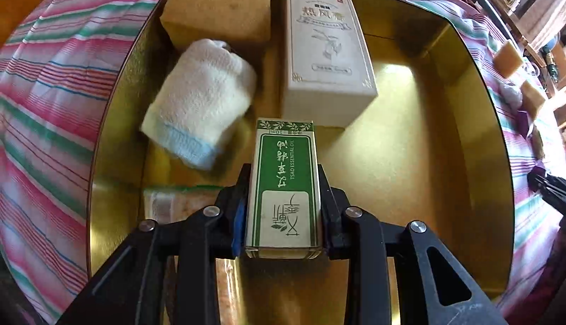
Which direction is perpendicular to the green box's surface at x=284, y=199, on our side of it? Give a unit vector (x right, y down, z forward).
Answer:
[0.02, -0.47, -0.88]
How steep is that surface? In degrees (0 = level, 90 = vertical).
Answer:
16 degrees
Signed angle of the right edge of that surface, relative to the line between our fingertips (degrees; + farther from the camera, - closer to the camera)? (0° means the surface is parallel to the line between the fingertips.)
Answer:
0
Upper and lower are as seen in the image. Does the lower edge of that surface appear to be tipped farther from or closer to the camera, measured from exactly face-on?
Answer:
Closer to the camera
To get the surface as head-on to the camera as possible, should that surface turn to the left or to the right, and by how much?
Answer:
Turn it to the left by 2 degrees
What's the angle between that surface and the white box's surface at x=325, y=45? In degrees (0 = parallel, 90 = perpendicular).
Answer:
18 degrees
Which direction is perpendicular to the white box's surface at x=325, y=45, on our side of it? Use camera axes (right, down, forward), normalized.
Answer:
[0.11, -0.19, -0.98]
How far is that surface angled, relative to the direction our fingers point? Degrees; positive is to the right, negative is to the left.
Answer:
7
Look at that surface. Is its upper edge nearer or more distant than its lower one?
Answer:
More distant
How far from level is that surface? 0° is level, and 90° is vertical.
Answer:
1 degree
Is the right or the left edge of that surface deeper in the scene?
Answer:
The right edge
